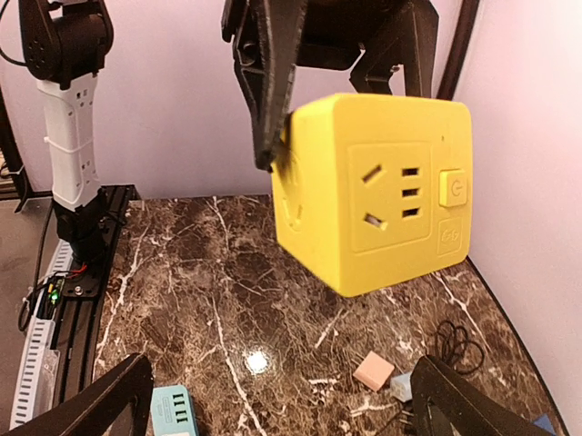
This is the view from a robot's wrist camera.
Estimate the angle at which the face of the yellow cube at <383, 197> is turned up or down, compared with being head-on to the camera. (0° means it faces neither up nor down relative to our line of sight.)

Down by 9 deg.

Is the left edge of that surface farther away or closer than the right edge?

Closer.

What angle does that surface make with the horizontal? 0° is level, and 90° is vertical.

61 deg.

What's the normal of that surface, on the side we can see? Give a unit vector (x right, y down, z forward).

x=0.33, y=0.19, z=-0.92

